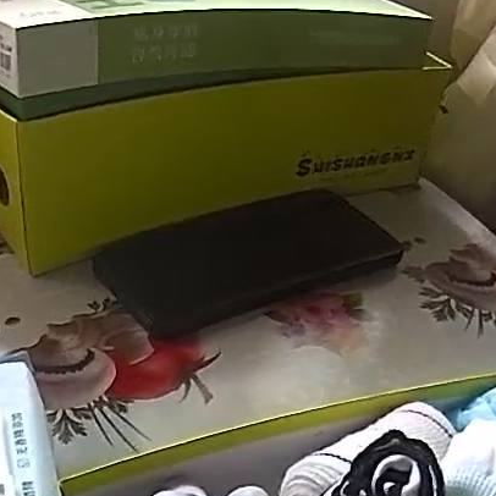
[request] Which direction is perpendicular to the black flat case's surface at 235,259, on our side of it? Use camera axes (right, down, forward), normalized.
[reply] (0.10, -0.80, -0.59)
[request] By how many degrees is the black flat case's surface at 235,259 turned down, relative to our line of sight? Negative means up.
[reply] -53
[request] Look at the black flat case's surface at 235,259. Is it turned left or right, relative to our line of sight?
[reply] right
